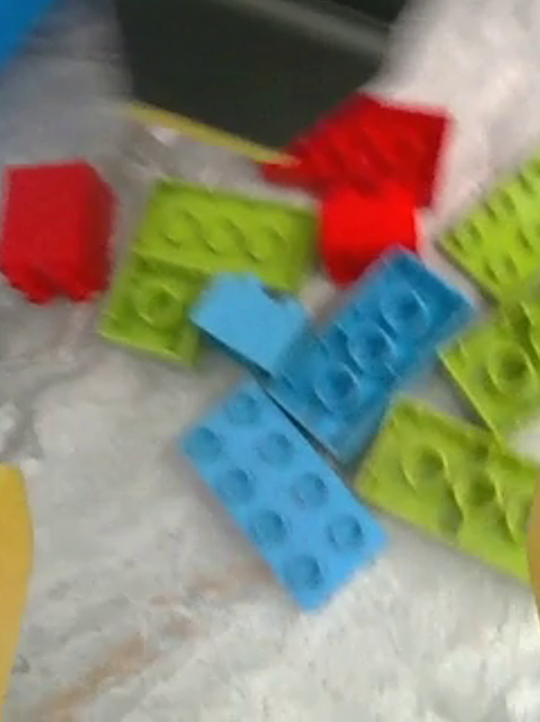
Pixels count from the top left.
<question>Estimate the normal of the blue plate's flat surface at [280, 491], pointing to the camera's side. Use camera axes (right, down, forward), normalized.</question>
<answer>(-0.16, -0.26, -0.95)</answer>
